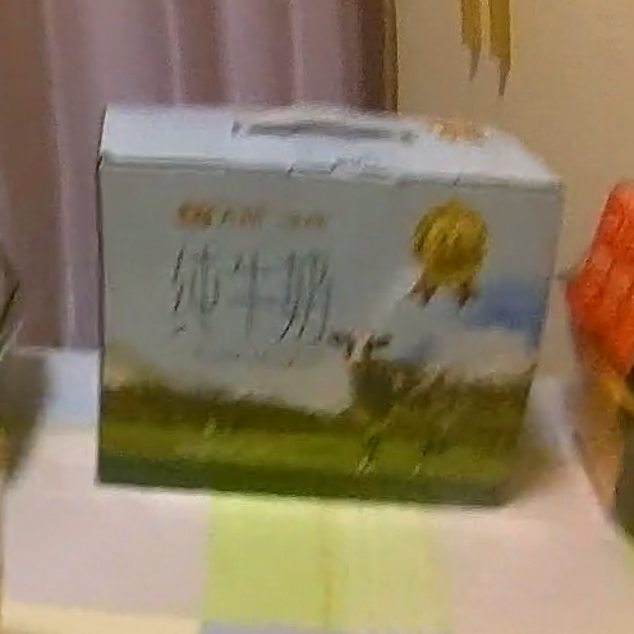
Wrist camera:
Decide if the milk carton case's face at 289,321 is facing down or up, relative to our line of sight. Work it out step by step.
Normal (right, down, forward): [0.16, 0.41, -0.90]
Result: down
